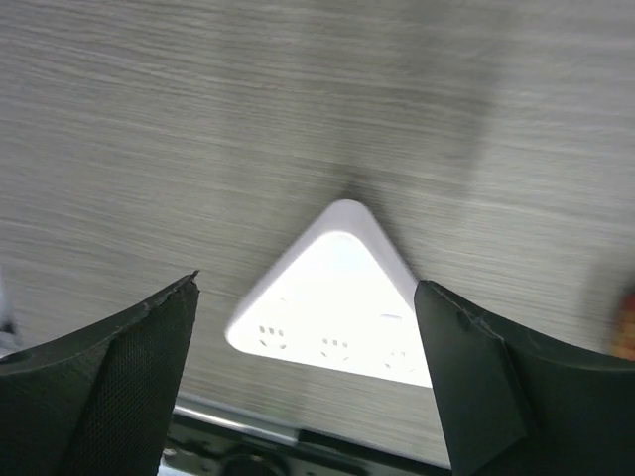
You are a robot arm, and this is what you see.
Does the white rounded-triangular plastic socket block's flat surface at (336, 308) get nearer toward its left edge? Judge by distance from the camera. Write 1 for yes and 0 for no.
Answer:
0
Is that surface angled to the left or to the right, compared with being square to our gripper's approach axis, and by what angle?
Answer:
12° left
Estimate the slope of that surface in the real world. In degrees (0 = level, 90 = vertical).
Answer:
11°
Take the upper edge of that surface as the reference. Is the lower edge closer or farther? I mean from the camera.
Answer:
farther
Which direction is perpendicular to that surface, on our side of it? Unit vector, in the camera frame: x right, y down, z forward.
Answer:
(-0.19, 0.58, -0.79)
